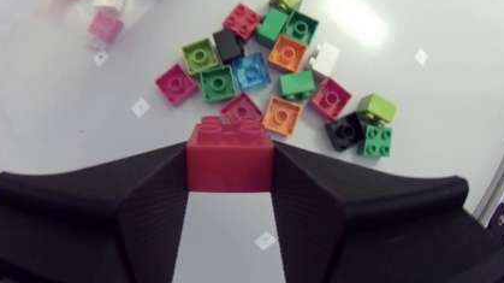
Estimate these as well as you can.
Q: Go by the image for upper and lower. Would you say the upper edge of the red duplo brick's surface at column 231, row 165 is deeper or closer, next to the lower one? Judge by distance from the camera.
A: Closer
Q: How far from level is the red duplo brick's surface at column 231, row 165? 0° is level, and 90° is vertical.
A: 20 deg
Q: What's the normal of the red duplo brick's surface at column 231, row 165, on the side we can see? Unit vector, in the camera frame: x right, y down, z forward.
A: x=0.08, y=0.34, z=-0.94
